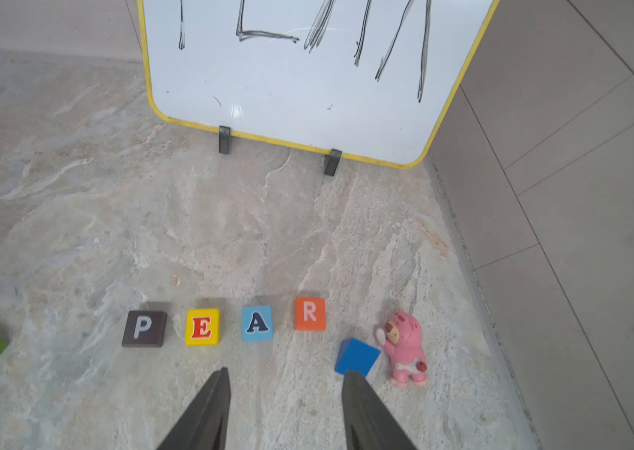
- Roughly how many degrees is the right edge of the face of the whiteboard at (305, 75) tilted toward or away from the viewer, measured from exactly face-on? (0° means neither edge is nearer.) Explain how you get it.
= Normal (right, down, forward): (0.10, 0.57, -0.82)
Result: 4 degrees away
